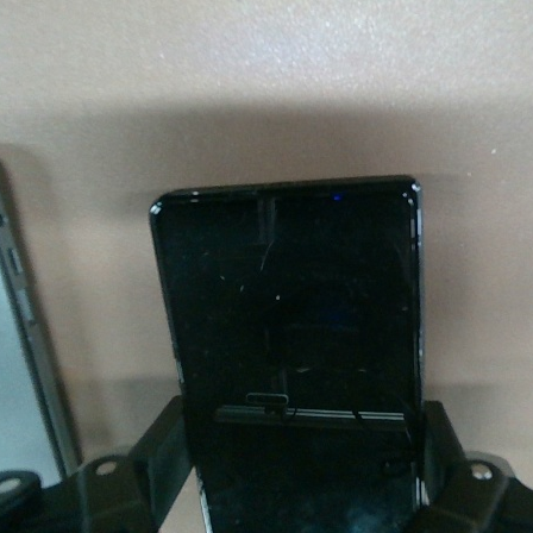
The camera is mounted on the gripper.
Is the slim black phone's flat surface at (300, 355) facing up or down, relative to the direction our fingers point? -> down
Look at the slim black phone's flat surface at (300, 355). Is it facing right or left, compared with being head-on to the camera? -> left
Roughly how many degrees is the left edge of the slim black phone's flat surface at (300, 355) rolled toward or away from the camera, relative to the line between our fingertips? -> away from the camera by 4 deg
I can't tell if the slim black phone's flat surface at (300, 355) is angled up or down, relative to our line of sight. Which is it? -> down
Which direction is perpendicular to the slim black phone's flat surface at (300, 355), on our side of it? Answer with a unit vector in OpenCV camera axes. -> (-0.22, 0.30, -0.93)
